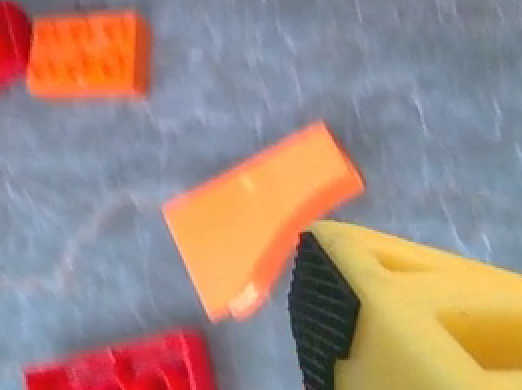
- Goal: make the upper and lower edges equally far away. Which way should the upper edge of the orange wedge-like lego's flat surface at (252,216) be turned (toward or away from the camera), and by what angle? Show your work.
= Normal (right, down, forward): (-0.25, -0.12, -0.96)
Result: turn it toward the camera by 6°
